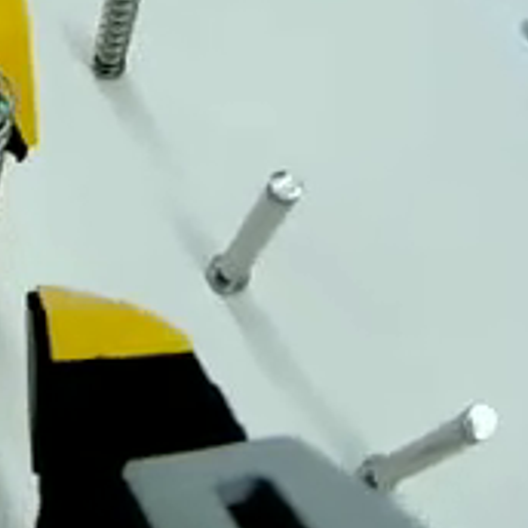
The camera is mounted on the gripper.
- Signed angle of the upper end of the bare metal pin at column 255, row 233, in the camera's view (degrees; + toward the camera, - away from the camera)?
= 51
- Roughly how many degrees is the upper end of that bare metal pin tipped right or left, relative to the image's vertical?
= 33 degrees right
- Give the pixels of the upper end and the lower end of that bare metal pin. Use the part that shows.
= column 292, row 174 and column 215, row 290
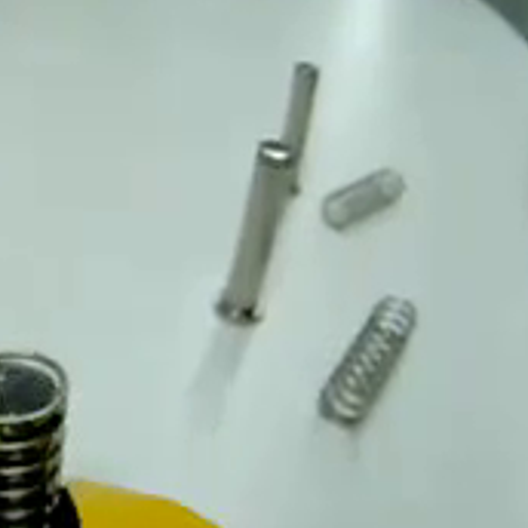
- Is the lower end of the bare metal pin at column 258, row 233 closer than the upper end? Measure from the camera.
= No
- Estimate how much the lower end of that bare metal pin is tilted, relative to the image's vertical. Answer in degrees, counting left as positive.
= 14
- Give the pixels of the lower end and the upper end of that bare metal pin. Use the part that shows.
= column 234, row 323 and column 279, row 142
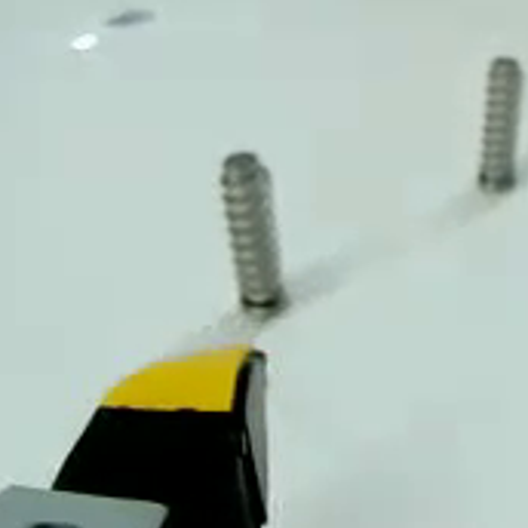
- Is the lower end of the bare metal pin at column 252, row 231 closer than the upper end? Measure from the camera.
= No
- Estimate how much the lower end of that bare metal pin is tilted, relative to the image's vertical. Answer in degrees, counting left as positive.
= -9
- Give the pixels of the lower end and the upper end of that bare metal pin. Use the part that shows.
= column 265, row 309 and column 241, row 153
